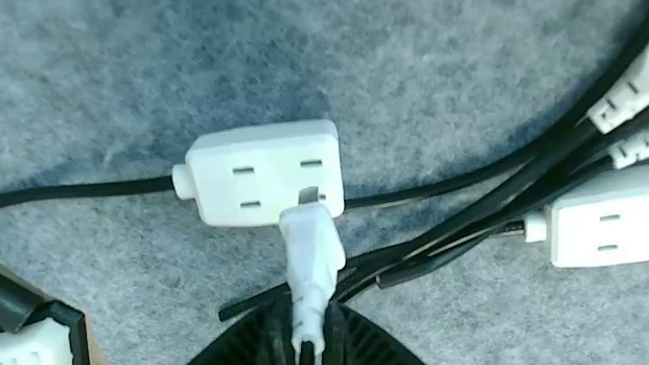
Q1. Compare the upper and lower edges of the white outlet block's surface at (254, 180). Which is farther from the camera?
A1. the lower edge

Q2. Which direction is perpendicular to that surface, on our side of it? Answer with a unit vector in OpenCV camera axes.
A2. [-0.03, 0.40, -0.92]

